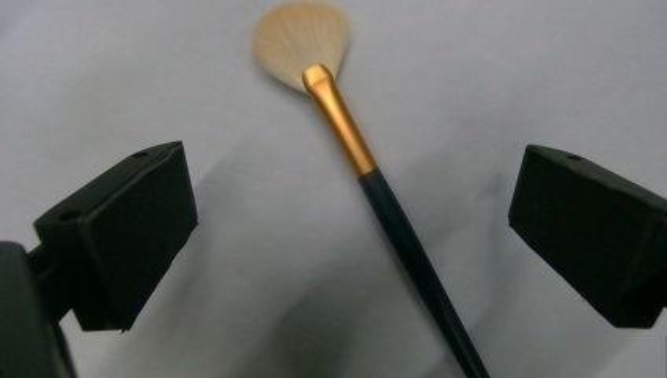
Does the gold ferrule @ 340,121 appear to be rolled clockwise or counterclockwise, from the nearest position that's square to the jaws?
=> Counterclockwise.
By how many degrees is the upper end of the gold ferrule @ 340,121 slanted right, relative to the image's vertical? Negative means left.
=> -29
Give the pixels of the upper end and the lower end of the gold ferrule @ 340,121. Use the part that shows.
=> 309,67 and 368,172
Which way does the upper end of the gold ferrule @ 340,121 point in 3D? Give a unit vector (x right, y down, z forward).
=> x=-0.49, y=-0.87, z=0.02
